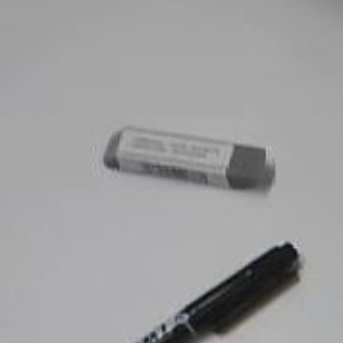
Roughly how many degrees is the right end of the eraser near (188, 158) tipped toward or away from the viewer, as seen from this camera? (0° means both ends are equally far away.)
20° toward.

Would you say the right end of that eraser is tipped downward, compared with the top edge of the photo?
Yes.

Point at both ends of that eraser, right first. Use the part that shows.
(267, 171) and (105, 144)

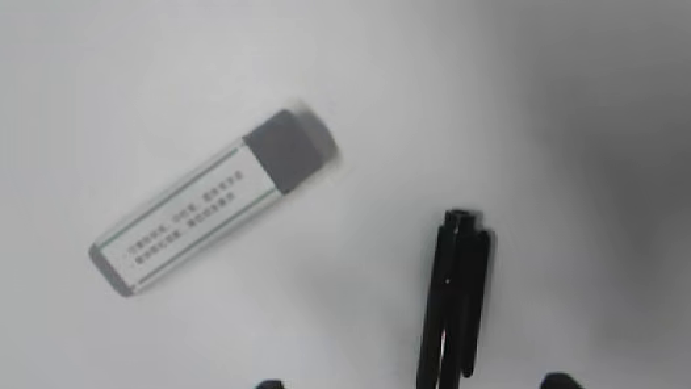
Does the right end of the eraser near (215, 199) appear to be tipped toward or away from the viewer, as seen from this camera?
Toward.

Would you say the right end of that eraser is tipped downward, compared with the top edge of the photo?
No.

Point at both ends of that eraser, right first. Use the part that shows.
(321, 129) and (102, 274)

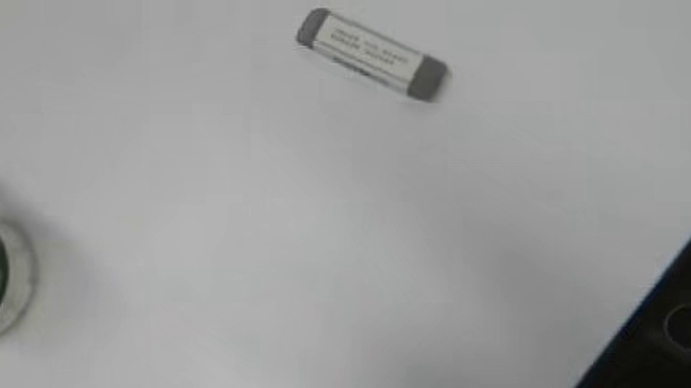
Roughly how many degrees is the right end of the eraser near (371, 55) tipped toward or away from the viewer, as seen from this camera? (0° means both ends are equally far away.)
15° toward.

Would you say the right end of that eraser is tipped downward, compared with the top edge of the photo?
Yes.

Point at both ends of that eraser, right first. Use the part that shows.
(440, 85) and (302, 24)

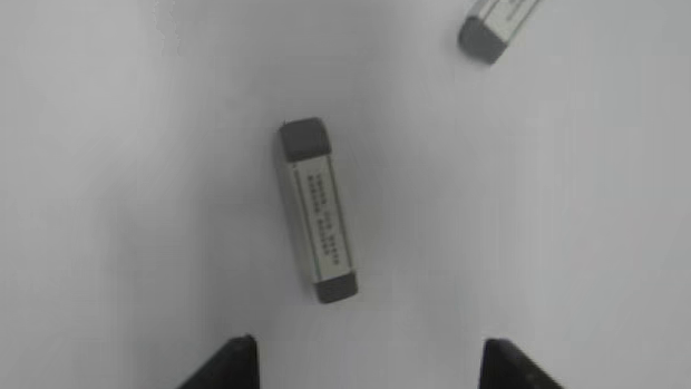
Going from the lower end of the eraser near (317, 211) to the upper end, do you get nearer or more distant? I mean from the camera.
Nearer.

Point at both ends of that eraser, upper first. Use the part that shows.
(299, 120) and (336, 301)

